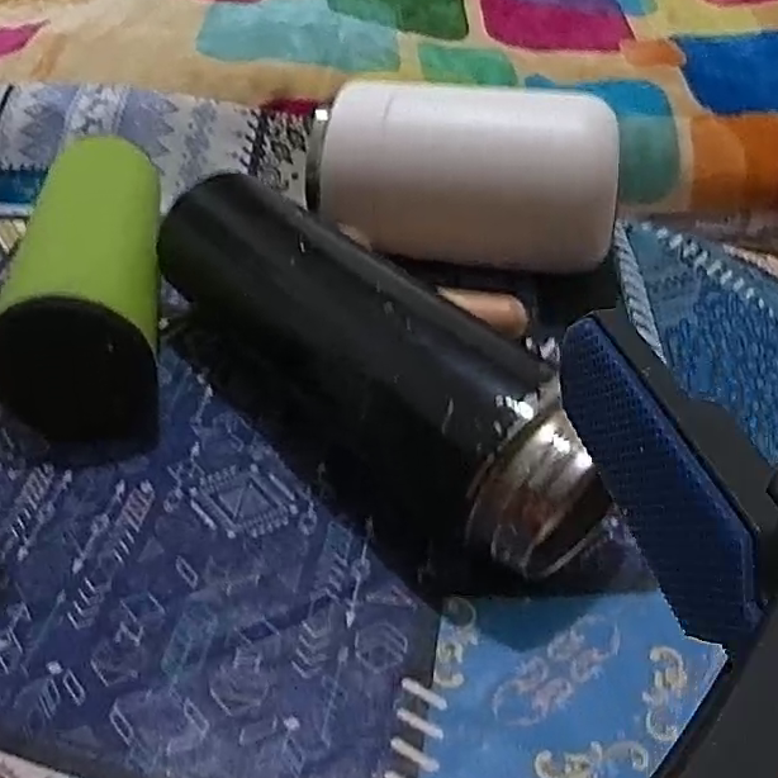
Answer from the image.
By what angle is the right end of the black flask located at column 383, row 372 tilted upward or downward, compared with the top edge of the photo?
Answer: downward by 39 deg
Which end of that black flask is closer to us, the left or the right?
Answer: the right end
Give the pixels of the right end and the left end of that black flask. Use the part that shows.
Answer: column 590, row 536 and column 179, row 198
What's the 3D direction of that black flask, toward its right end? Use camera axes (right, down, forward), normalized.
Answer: (0.64, 0.54, -0.55)
